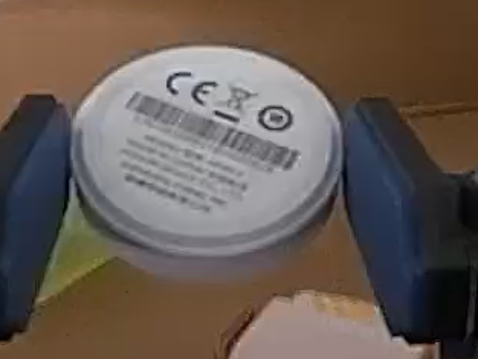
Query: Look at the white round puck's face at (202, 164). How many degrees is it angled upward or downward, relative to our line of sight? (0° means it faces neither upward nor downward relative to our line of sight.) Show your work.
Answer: Normal (right, down, forward): [0.01, -0.67, -0.74]
Result: 43 degrees up
